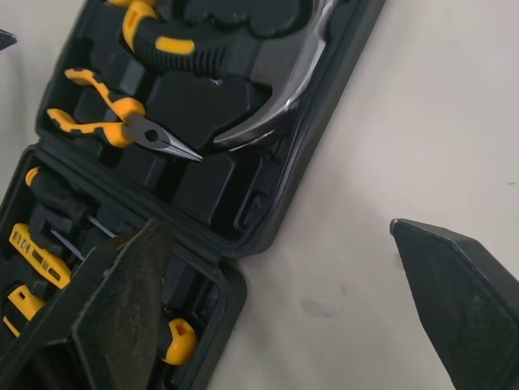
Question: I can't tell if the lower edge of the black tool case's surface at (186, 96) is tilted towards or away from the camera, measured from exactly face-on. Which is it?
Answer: towards the camera

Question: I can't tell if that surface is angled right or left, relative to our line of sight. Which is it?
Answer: left

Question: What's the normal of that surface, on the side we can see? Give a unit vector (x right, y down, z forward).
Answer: (-0.40, -0.15, -0.90)

